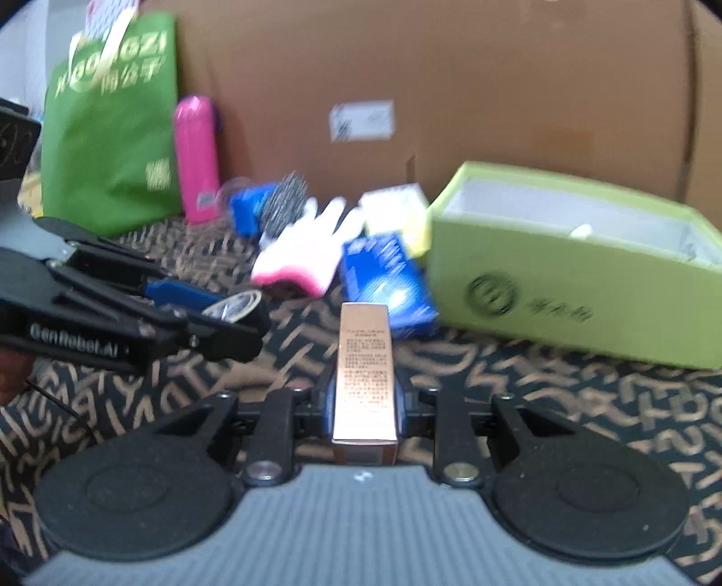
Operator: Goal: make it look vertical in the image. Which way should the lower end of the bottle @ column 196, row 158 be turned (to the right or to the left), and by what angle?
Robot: turn it left by 6 degrees
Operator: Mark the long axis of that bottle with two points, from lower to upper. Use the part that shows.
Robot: column 205, row 222 and column 192, row 95
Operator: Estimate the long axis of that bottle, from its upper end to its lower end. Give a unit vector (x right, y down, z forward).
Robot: (0.03, 0.90, 0.44)
